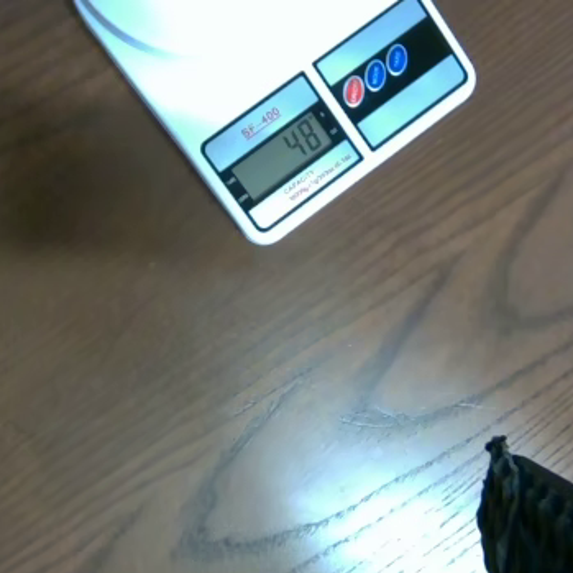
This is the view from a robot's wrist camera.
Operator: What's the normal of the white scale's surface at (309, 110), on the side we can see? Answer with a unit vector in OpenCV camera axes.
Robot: (0.19, 0.02, -0.98)
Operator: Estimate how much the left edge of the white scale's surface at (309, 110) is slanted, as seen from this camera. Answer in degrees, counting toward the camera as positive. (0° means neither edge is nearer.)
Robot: 14
